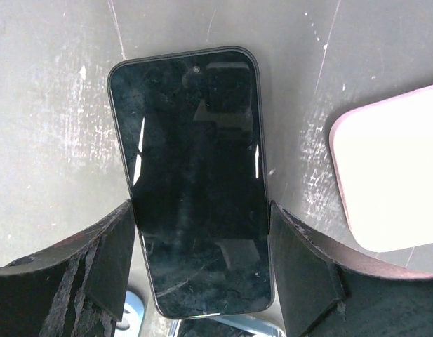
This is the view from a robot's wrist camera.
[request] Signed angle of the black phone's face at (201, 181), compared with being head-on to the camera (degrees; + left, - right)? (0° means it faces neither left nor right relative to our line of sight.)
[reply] 5
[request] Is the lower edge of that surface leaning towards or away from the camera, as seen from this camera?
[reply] Away.
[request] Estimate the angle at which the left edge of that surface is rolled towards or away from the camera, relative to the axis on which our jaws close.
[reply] Away by 3°.
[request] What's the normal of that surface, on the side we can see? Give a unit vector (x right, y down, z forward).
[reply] x=-0.03, y=0.26, z=-0.97
